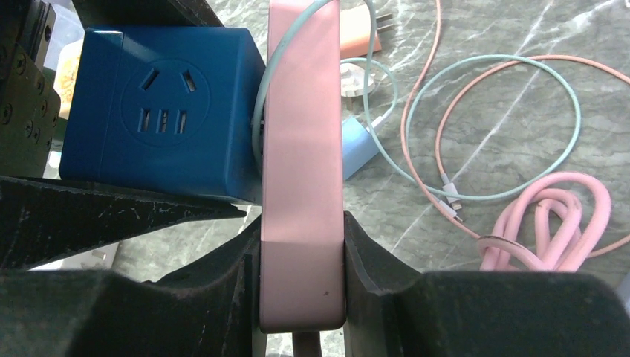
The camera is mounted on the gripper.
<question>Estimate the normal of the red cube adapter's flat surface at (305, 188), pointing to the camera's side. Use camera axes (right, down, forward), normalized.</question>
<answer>x=-0.01, y=-0.20, z=-0.98</answer>
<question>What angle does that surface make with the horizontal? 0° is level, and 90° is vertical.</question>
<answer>22 deg.</answer>
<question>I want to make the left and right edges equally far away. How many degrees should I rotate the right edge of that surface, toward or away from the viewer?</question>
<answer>Turn it 2 deg away from the viewer.</answer>
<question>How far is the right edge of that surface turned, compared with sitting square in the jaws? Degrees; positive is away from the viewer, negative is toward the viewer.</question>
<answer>1</answer>
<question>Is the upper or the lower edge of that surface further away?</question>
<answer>Upper.</answer>
